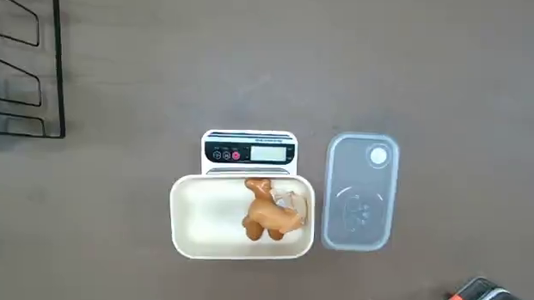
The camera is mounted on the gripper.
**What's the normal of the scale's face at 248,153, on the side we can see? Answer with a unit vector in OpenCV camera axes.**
(0.03, -0.01, -1.00)

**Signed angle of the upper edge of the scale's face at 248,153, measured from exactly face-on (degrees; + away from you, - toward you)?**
0

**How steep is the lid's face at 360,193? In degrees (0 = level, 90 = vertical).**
0°.

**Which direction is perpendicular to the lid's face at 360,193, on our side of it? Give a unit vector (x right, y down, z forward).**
(0.02, 0.02, -1.00)

